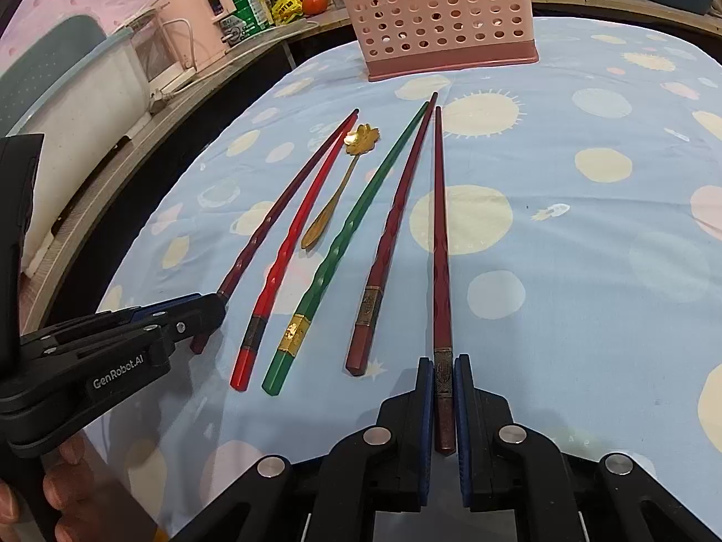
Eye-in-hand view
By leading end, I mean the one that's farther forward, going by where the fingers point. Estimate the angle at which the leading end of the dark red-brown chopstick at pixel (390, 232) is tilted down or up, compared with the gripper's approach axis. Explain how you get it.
Ends: upper (436, 92); lower (352, 374)
Axis, lower to upper (right, down, forward): x=0.25, y=-0.81, z=0.54
Fingers: x=0.23, y=-0.22, z=0.95
Result: up by 42°
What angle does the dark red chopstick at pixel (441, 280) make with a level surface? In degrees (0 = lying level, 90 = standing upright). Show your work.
Ends: lower (446, 455); upper (437, 106)
Axis, upper to lower (right, down, forward): x=-0.12, y=0.80, z=-0.59
Up: x=-0.37, y=-0.58, z=-0.72
Result: 0°
